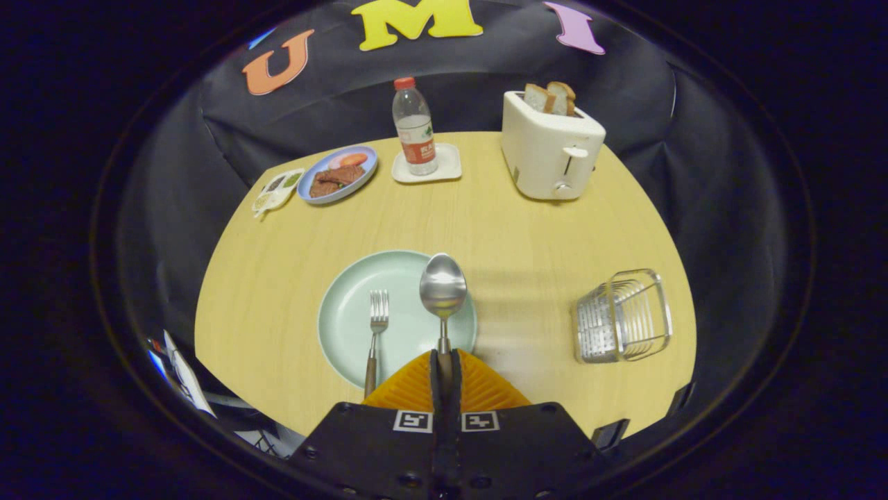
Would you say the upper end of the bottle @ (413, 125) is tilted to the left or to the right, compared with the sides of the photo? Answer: To the left
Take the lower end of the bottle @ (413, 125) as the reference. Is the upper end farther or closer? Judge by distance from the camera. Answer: Closer
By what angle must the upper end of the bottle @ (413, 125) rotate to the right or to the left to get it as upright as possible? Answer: 0 deg
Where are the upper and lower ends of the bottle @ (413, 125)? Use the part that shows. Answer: (403, 77) and (424, 175)
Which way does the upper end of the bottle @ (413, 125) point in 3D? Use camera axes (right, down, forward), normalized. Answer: x=-0.11, y=-0.54, z=-0.83
